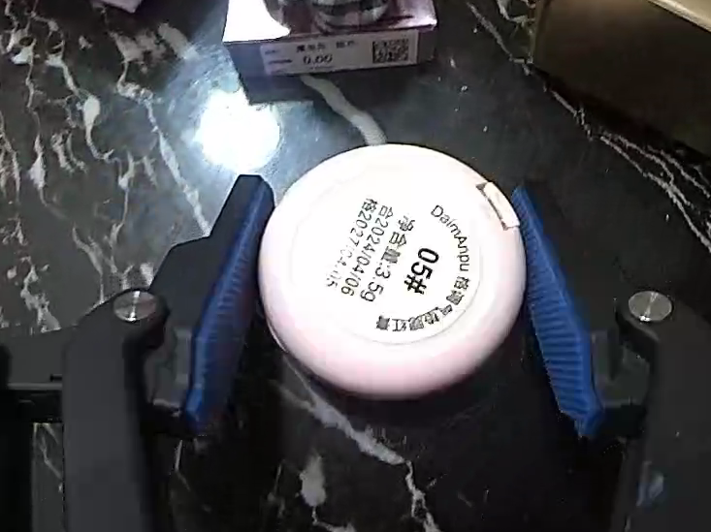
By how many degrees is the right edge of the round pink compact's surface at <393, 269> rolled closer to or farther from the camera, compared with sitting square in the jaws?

0°

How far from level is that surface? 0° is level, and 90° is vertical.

0°

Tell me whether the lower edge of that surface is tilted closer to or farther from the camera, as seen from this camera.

closer

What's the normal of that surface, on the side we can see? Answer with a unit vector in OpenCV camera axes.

(-0.04, -0.25, -0.97)

